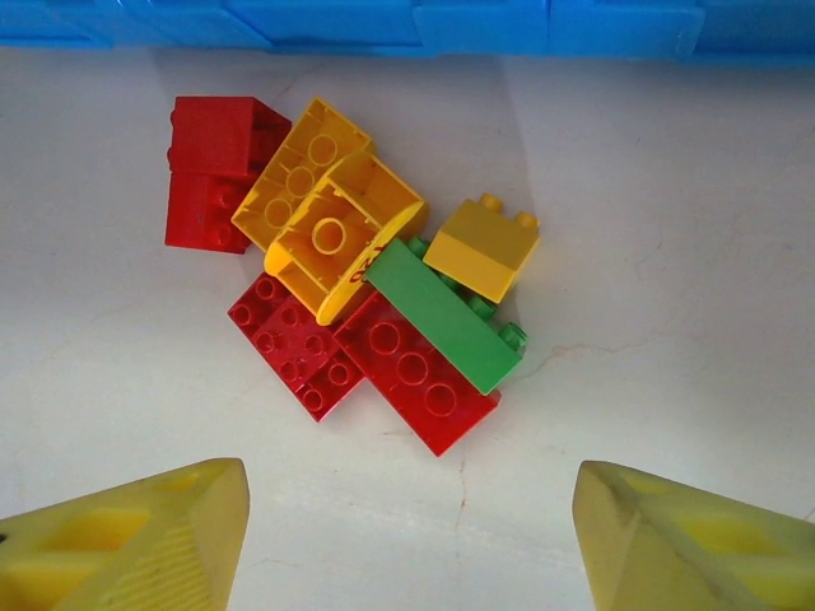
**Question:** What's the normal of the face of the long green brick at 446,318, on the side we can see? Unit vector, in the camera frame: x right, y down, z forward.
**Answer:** x=-0.26, y=0.03, z=-0.97

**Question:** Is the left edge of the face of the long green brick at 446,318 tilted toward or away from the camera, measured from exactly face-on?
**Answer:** away from the camera

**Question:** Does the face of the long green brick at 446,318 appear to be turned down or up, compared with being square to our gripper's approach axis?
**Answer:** up

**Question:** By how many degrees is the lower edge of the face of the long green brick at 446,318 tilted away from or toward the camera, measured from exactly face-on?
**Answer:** away from the camera by 3°

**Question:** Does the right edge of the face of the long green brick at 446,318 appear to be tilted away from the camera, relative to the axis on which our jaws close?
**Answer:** no

